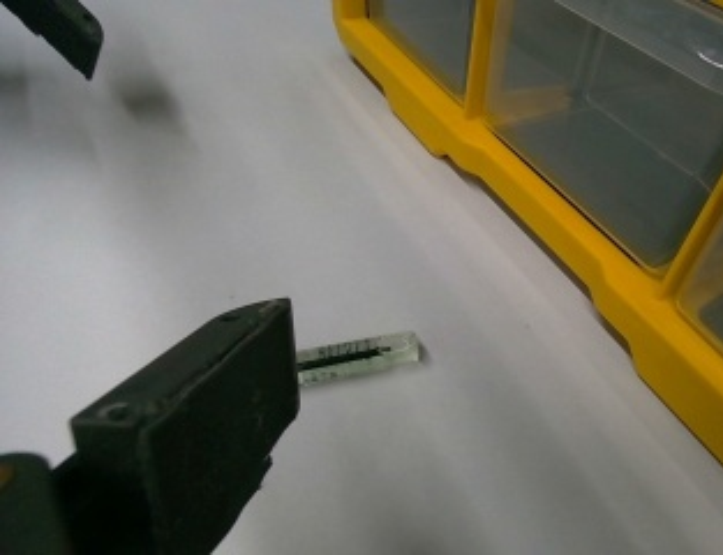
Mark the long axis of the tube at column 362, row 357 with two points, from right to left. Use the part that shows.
column 425, row 346 and column 296, row 370
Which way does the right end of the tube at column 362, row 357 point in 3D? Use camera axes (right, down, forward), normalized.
[0.99, -0.15, 0.03]
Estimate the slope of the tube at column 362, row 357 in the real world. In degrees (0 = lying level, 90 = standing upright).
1°
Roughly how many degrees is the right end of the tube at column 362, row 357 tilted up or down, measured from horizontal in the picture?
11° up
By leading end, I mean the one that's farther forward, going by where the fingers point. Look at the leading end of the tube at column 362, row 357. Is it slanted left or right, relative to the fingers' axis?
right
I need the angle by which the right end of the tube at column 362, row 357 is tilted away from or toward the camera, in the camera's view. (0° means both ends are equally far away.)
1° away from the camera
